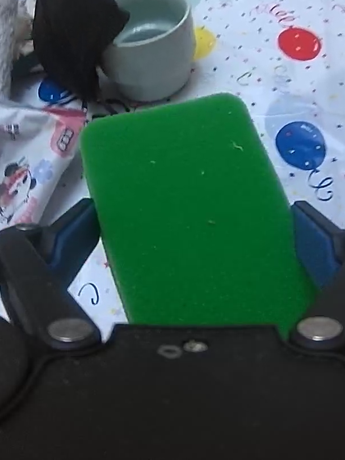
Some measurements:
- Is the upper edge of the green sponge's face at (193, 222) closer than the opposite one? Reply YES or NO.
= NO
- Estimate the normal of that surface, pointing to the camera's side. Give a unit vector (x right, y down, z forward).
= (0.00, -0.32, -0.95)
